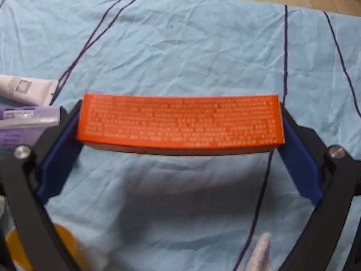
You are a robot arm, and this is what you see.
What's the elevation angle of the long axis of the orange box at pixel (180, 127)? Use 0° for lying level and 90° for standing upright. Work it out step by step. Ends: right (283, 120); left (77, 123)
Axis, left to right (right, down, forward): [1.00, -0.01, -0.01]
Up: [-0.10, -0.30, -0.95]
Result: 5°
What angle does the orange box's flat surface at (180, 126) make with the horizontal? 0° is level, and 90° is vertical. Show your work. Normal (right, down, forward): [-0.01, -0.24, -0.97]
Up: [-0.10, -0.30, -0.95]
Result: 6°
